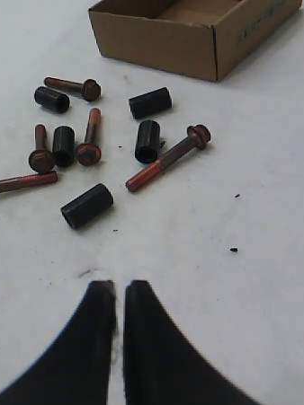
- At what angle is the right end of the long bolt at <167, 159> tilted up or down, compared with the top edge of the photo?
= 37 degrees up.
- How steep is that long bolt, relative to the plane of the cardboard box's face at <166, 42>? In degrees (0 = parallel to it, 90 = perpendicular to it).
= 77 degrees.
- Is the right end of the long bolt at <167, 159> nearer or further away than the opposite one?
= Further away.
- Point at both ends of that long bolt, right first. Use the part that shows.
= <207, 129> and <128, 189>
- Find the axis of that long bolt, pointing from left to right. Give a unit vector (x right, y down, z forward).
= [0.75, -0.59, 0.30]
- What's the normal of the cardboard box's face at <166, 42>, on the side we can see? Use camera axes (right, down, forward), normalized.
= [-0.60, 0.65, -0.46]
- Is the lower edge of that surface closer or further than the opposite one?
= Further.
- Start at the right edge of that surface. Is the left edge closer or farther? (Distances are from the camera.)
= Farther.
